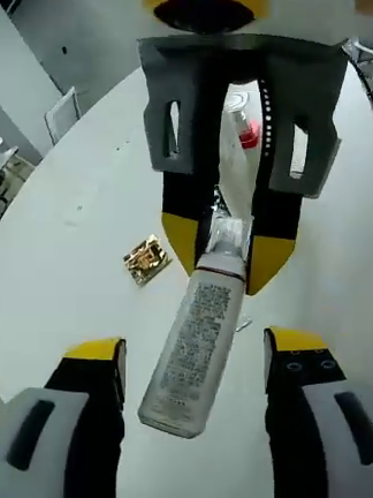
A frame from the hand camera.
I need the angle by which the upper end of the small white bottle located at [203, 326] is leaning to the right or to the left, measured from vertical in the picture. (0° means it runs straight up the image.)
right by 18°
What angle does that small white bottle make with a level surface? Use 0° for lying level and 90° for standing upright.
13°
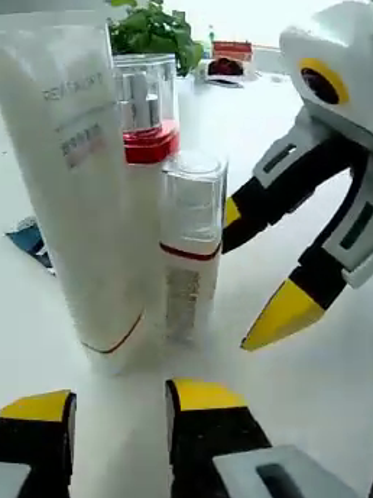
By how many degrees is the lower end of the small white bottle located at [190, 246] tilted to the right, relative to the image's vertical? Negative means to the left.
-3
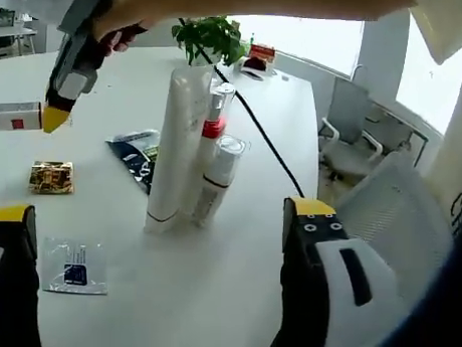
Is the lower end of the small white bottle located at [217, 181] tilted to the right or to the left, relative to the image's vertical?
left
